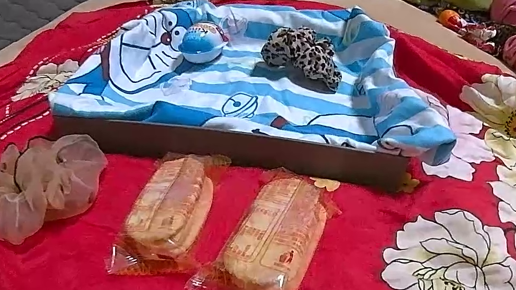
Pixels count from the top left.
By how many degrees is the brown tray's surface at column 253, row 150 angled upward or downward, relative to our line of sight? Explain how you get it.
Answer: Normal (right, down, forward): (-0.16, 0.50, -0.85)
Result: 32 degrees downward
